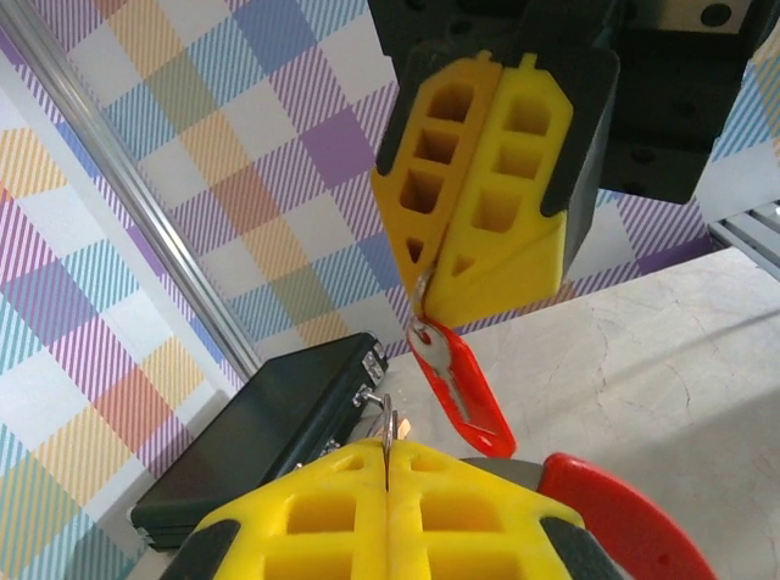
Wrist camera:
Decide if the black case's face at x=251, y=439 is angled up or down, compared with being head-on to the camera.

Up

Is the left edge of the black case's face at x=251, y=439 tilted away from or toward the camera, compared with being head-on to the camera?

Away

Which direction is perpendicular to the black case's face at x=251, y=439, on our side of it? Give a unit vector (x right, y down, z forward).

x=-0.44, y=-0.85, z=-0.29

